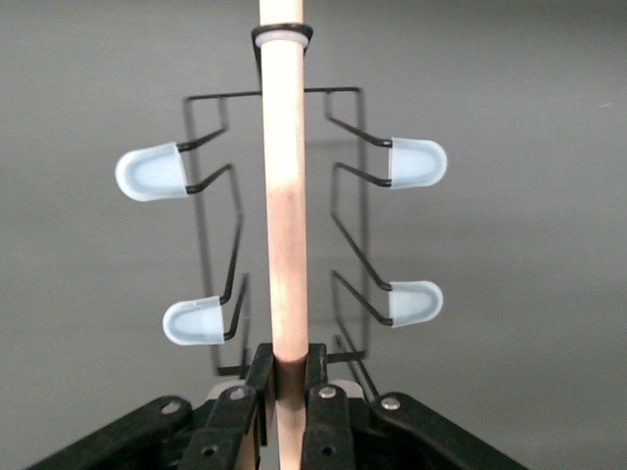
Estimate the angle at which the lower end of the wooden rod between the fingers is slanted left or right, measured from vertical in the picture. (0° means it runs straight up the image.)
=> 1 degree right
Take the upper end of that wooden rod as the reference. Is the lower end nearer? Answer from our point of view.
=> nope
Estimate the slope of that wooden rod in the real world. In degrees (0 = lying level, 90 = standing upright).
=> 3 degrees
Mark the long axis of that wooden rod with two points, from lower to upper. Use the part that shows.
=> [292, 469] and [284, 40]
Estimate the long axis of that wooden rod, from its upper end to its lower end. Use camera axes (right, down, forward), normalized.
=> (0.01, 0.98, 0.19)
